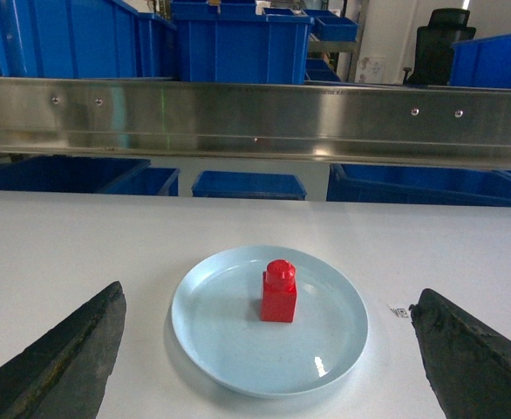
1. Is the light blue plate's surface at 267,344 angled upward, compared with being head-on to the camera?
yep
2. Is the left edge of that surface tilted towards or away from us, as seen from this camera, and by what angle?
towards by 4°
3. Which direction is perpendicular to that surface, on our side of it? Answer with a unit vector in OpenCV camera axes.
(0.03, -0.86, -0.50)
